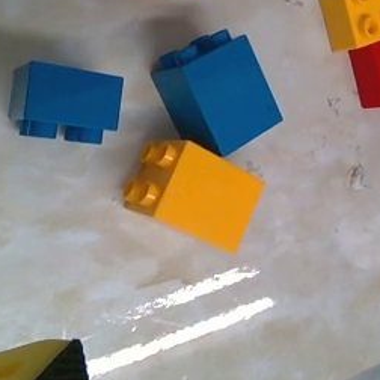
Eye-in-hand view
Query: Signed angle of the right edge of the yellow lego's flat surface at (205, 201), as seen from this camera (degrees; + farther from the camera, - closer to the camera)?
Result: 26
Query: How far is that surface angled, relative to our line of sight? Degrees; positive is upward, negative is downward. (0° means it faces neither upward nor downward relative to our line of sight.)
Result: -8
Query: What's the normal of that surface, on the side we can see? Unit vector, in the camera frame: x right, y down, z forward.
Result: x=0.42, y=0.10, z=-0.90
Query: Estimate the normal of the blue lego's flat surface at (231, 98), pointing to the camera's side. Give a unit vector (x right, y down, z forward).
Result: x=0.42, y=0.09, z=-0.90
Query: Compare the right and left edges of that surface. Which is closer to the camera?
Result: Left
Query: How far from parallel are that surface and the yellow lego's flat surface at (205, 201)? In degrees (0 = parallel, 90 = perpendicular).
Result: 1°
